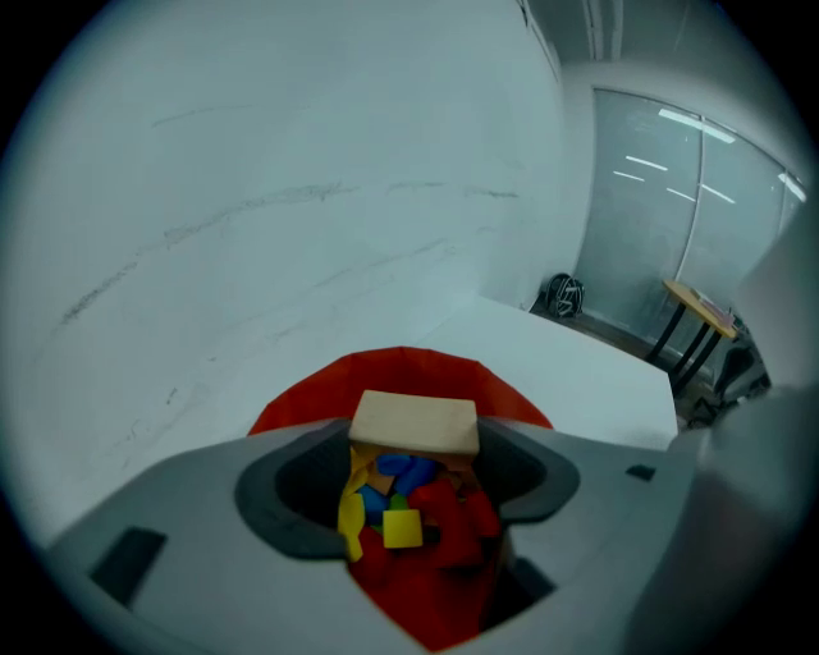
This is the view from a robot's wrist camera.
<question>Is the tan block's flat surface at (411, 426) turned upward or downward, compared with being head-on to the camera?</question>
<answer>Upward.</answer>
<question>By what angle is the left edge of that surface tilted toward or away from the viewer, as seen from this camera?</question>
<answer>2° away from the viewer.</answer>
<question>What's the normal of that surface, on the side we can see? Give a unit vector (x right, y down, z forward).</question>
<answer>x=-0.04, y=-0.65, z=-0.76</answer>
